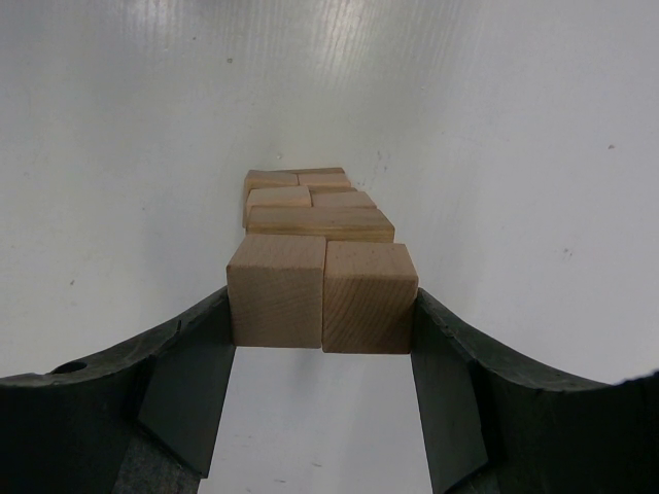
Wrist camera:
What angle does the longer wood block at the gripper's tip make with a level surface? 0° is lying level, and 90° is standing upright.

7°

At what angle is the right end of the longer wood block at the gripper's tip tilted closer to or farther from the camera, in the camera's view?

1° closer to the camera

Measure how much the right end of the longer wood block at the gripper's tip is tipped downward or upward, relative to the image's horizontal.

3° downward

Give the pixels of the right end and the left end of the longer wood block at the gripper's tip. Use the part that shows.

[394, 227] and [247, 219]

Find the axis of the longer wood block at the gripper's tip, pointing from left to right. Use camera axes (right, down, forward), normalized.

[1.00, 0.05, 0.00]

